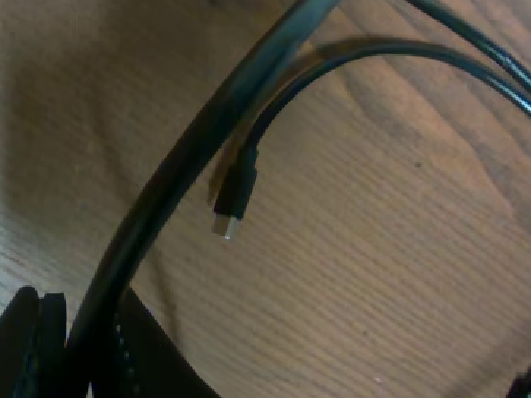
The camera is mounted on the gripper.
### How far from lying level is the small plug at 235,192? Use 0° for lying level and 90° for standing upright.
2°

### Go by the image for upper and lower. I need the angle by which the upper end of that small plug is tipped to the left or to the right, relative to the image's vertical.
Right by 18°

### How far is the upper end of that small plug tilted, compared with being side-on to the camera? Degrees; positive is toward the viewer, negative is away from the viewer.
4

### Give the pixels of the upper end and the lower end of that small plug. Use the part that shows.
250,147 and 221,237

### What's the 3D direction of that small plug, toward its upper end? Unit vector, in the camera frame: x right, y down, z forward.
[0.31, -0.95, -0.07]

